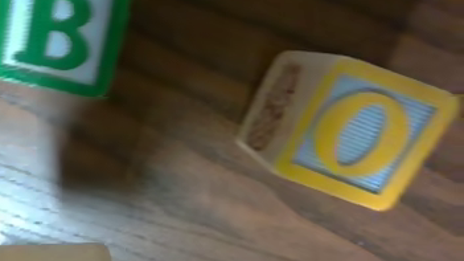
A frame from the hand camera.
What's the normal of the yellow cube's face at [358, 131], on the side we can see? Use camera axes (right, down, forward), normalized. x=0.26, y=0.22, z=-0.94
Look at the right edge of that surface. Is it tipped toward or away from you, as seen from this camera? away
